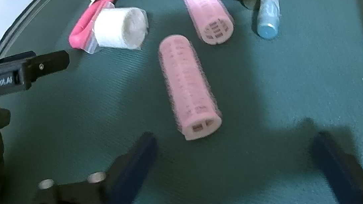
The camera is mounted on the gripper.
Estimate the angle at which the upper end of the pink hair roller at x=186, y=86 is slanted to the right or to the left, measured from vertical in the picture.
Left by 17°.

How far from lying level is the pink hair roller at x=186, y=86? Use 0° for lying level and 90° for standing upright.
1°.

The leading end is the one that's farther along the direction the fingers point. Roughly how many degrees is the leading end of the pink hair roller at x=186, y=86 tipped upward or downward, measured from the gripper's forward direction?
Up by 40°.

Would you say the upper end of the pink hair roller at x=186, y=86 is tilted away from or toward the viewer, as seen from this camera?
Away.

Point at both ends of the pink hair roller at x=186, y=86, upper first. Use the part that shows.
x=172, y=35 and x=203, y=137

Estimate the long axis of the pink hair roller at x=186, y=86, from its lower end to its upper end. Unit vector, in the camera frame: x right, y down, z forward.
[-0.23, -0.83, 0.51]

